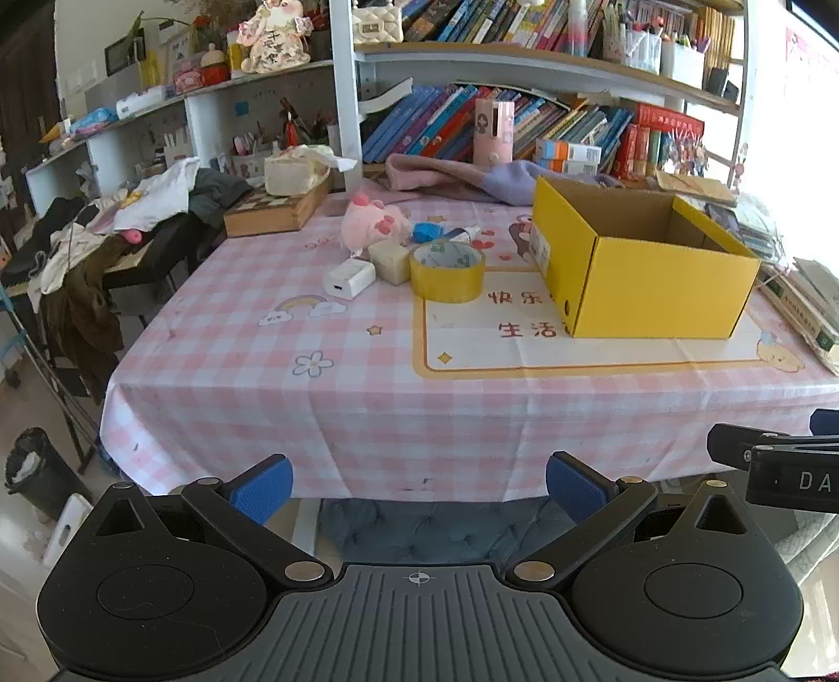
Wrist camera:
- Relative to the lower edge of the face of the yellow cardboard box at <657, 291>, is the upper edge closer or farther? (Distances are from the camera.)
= closer
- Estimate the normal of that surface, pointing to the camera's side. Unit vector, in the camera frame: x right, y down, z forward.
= [0.00, 0.64, -0.77]
